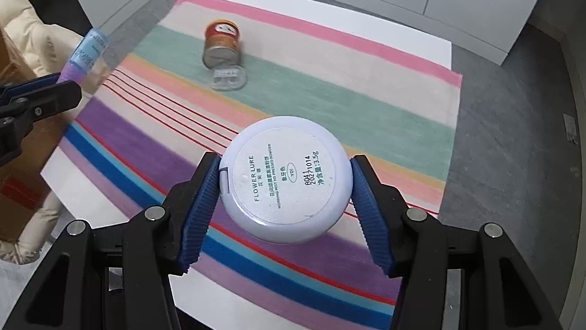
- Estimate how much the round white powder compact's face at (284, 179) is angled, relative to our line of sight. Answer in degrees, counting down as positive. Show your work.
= Normal (right, down, forward): (0.02, -0.34, -0.94)
Result: -17
